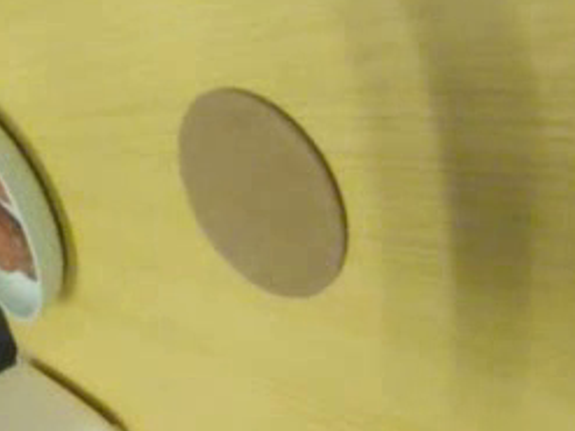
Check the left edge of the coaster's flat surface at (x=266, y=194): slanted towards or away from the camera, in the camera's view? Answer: Away
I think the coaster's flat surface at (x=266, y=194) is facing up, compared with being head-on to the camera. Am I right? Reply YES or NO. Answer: NO
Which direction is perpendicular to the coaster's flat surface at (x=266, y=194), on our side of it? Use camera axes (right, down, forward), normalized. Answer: x=-0.69, y=0.42, z=-0.59
